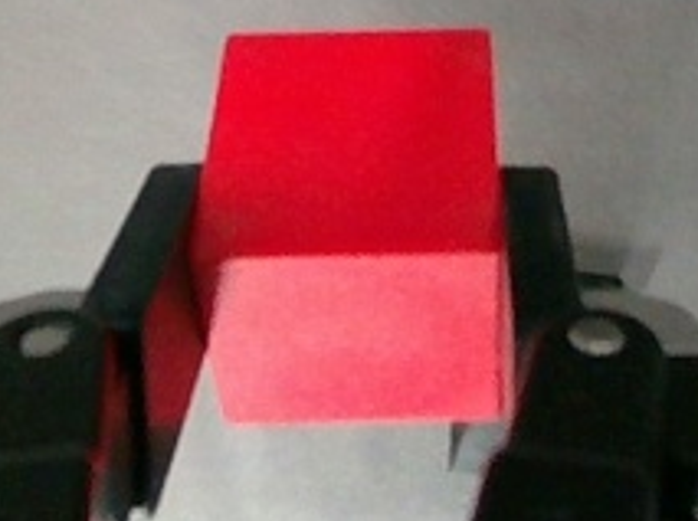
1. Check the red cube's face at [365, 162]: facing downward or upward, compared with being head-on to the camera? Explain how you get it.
Normal (right, down, forward): (-0.08, -0.58, -0.81)
Result: up
